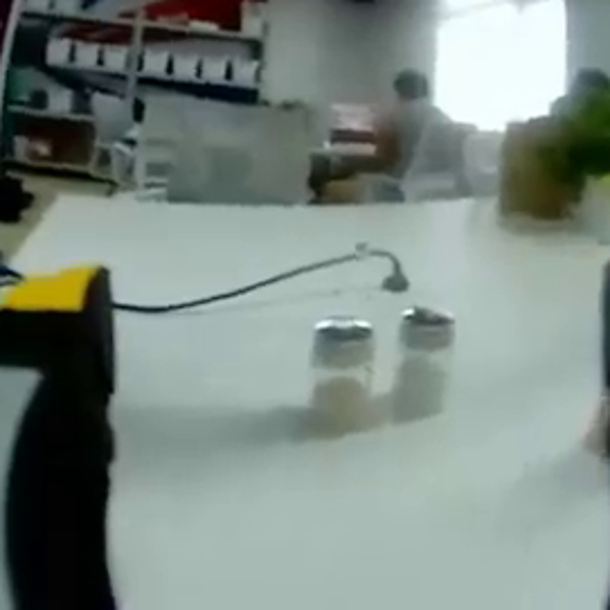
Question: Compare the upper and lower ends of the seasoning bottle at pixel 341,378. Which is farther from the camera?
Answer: Lower.

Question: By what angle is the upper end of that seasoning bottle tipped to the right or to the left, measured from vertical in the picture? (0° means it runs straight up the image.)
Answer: 0 degrees.

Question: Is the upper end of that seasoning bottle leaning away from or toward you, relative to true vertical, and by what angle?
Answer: 0 degrees.

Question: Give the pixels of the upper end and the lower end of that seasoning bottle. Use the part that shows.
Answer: 341,319 and 342,436

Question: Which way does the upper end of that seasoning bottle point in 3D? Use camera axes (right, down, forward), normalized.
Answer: (0.00, -0.93, -0.38)

